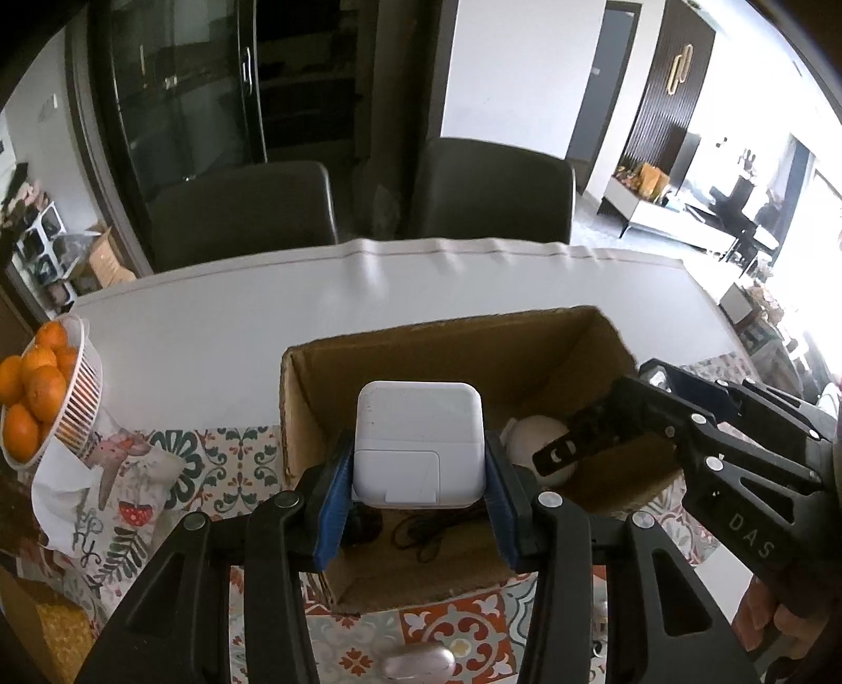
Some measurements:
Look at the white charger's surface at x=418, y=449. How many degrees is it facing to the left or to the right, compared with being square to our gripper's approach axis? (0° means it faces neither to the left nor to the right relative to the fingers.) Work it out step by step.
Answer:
Normal (right, down, forward): [0.11, -0.46, -0.88]
Fingers: [-0.02, -0.22, 0.98]
Result: 6° right
